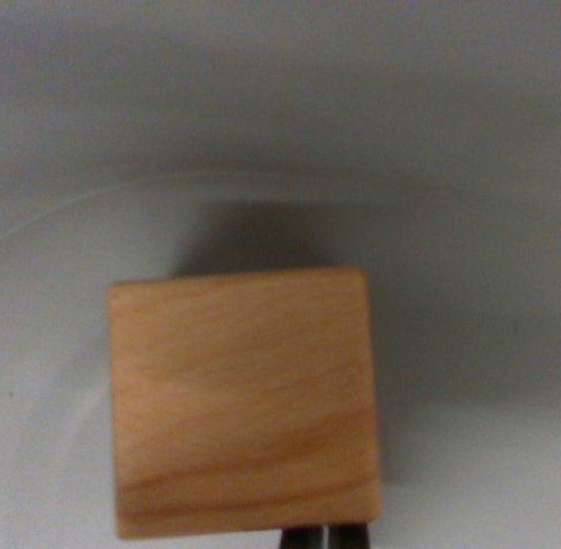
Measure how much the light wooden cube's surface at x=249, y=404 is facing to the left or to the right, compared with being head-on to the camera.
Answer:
left by 4°
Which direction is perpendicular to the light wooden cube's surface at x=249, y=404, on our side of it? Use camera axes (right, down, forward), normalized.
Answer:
(-0.03, -0.10, -0.99)
